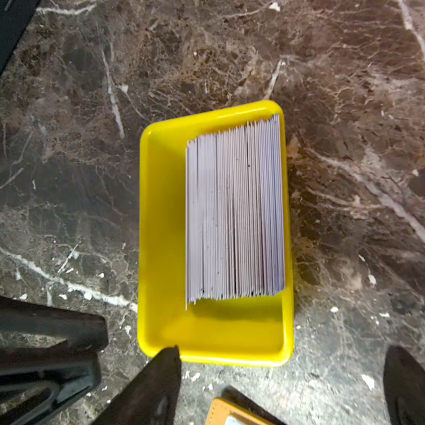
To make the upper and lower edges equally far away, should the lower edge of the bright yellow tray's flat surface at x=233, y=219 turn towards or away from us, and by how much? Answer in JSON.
{"turn": "away", "degrees": 5}

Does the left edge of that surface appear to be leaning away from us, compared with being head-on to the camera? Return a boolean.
True

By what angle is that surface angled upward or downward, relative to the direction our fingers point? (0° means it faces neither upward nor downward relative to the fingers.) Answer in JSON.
{"direction": "up", "degrees": 34}

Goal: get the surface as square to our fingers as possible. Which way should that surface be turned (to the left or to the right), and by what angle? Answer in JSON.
{"turn": "right", "degrees": 20}

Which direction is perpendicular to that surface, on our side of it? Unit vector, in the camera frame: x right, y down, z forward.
x=-0.50, y=-0.09, z=-0.86

